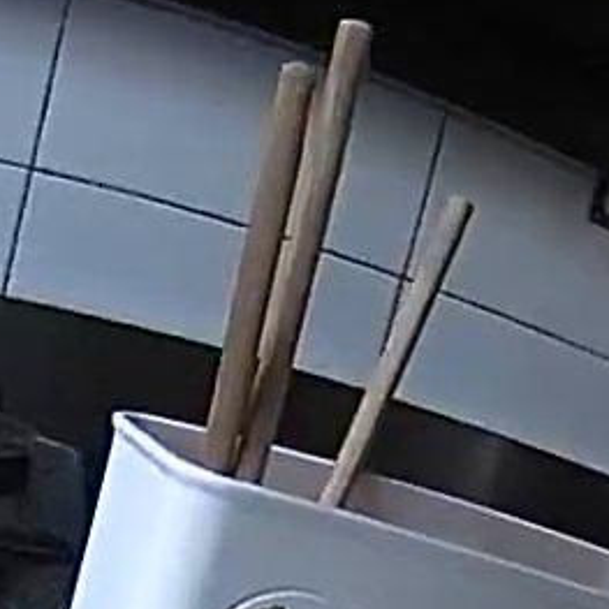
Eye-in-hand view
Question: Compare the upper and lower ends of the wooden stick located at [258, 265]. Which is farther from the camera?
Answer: lower

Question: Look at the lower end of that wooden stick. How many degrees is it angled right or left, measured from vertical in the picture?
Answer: 11 deg left

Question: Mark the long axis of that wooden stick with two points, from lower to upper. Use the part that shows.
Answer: [214, 469] and [296, 62]

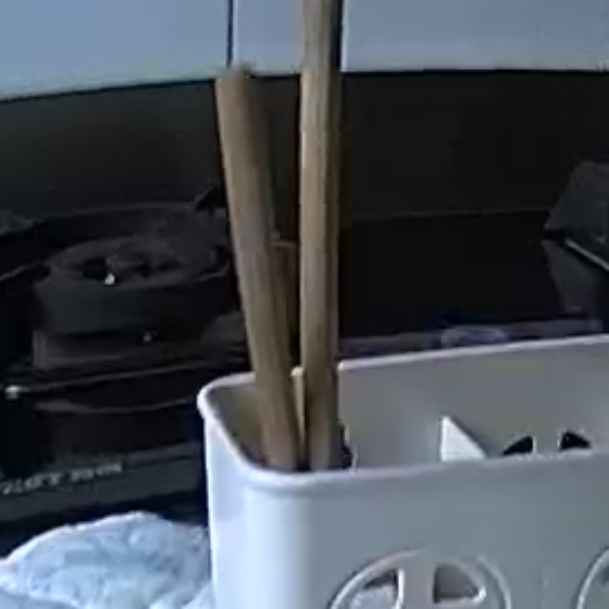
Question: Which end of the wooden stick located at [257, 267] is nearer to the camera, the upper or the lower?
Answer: upper

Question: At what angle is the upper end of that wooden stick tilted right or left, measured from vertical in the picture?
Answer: 8 deg left

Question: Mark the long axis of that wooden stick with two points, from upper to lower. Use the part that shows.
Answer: [232, 64] and [287, 471]

